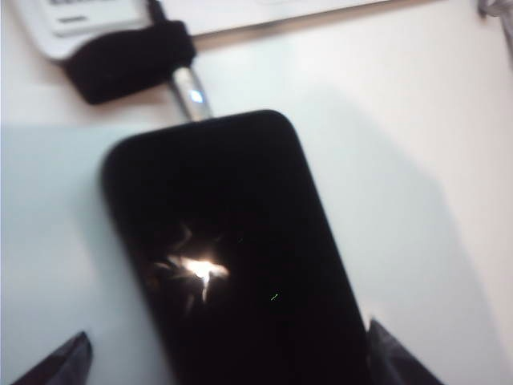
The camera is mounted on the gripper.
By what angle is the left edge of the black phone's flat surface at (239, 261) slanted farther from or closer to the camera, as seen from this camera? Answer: 31 deg closer
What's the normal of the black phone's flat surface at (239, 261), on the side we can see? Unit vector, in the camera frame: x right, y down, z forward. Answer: [0.55, -0.15, -0.82]
